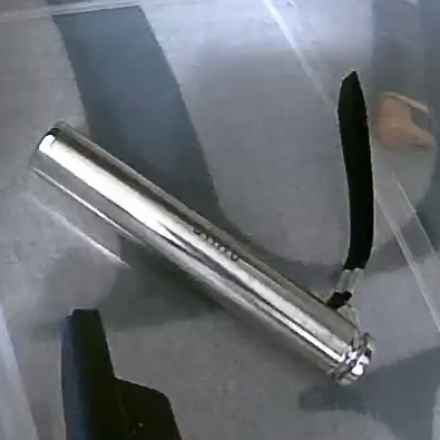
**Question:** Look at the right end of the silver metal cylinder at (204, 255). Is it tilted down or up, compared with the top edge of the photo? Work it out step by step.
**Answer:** Ends: right (365, 369); left (40, 141)
Result: Down

